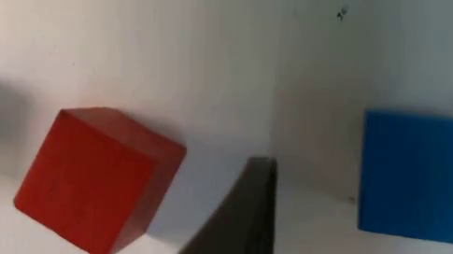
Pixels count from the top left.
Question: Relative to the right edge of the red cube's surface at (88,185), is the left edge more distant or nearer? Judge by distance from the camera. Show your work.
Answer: Normal (right, down, forward): [-0.21, 0.06, -0.98]
Result: more distant

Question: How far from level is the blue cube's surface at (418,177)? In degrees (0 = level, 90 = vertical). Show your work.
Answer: Normal (right, down, forward): [-0.24, 0.05, -0.97]
Up: [-0.22, 0.06, -0.97]
Result: 1 degree

